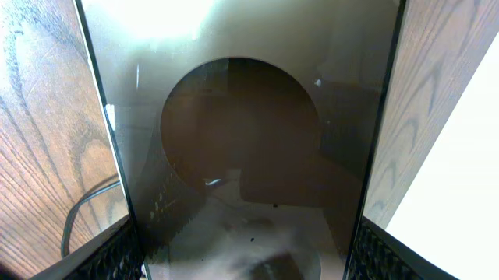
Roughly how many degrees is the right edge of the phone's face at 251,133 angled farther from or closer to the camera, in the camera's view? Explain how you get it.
Normal (right, down, forward): (-0.04, 0.38, -0.92)
Result: closer to the camera by 2 degrees
